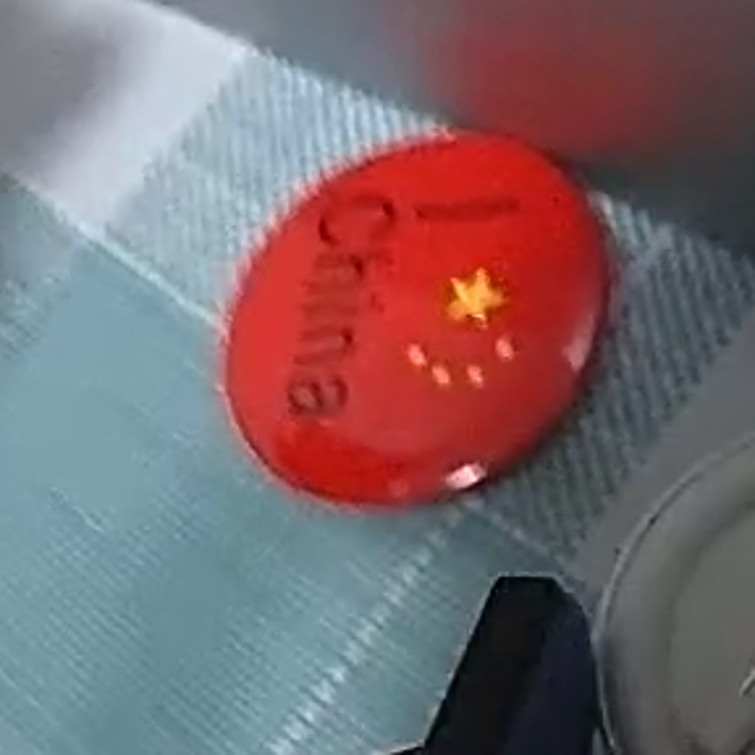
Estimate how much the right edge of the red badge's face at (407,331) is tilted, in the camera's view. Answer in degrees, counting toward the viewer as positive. 24
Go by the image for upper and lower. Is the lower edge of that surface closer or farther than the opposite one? closer
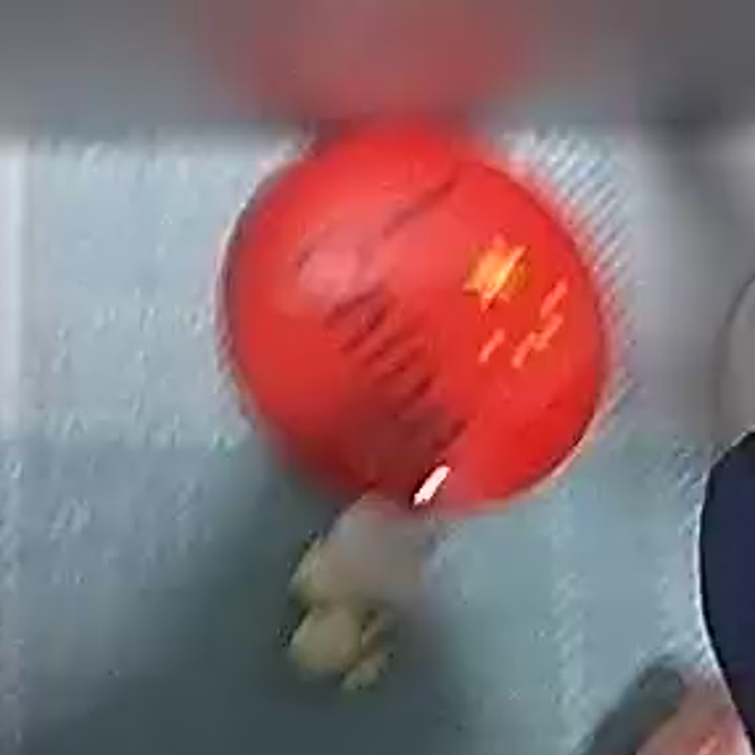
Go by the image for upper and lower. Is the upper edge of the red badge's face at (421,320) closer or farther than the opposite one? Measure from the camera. farther
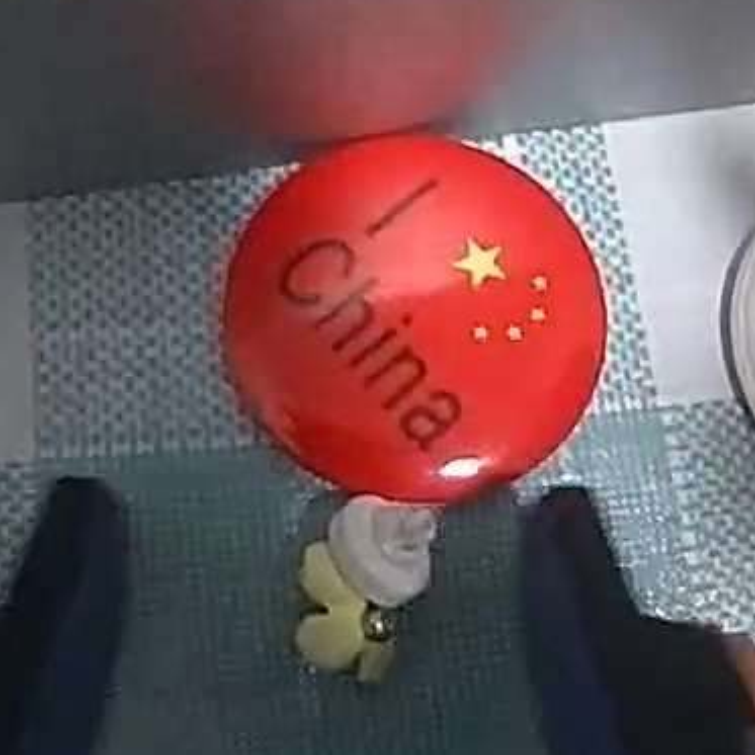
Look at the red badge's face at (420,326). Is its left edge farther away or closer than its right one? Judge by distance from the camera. closer
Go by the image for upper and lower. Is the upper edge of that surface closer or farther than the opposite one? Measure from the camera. farther
